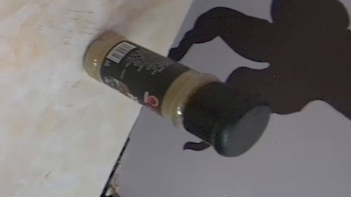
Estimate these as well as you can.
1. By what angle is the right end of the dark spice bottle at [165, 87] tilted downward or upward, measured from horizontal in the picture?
downward by 27 deg
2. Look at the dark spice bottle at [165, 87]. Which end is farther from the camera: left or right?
the left end
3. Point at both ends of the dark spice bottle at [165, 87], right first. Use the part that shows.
[260, 136] and [88, 47]
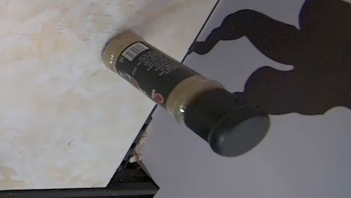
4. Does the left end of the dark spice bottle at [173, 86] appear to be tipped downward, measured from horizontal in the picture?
no
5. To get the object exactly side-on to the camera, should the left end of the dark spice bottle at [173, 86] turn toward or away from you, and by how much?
turn it toward me by 29 deg
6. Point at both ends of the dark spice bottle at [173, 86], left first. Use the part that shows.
[109, 40] and [257, 144]
